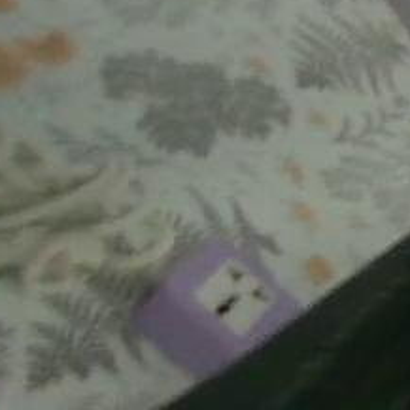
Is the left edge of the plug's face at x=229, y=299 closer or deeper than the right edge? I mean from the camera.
Closer.
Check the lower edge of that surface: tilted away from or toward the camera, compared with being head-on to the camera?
Toward.
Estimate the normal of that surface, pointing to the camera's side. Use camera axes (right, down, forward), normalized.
[0.48, -0.54, -0.69]
